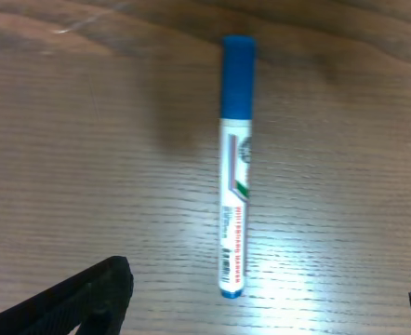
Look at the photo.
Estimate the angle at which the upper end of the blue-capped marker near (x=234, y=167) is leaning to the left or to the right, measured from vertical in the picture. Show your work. Ends: upper (x=239, y=35); lower (x=230, y=298)
Result: 2° right
